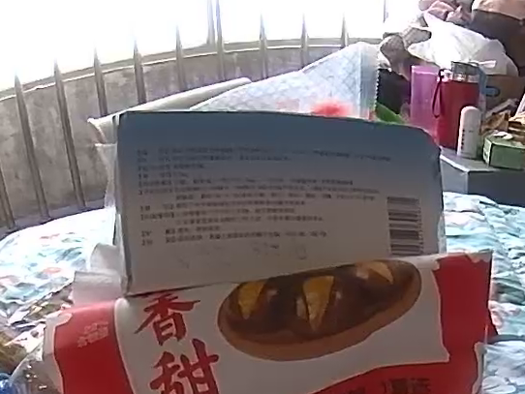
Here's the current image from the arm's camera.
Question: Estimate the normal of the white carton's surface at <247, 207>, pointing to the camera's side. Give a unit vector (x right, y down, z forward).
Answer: [0.35, -0.22, -0.91]

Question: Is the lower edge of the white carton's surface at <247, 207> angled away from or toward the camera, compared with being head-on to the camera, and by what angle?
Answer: Toward the camera by 12 degrees.

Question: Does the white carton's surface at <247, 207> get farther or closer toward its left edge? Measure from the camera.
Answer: Closer.

